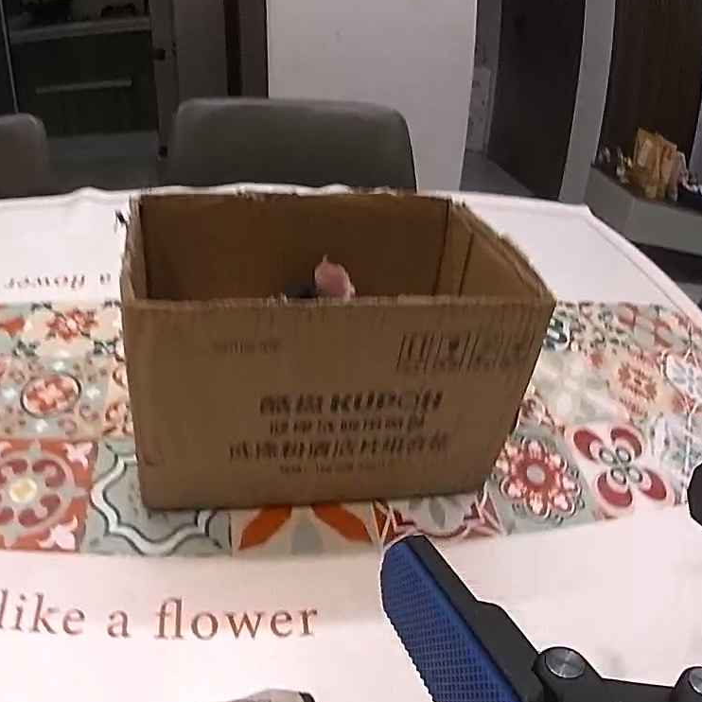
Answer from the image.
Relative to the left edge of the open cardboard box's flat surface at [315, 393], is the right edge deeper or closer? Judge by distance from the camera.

Deeper

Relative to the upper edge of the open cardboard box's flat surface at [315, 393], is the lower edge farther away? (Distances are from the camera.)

Yep

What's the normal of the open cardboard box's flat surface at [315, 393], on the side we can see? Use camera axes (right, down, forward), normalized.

x=0.23, y=0.60, z=-0.77

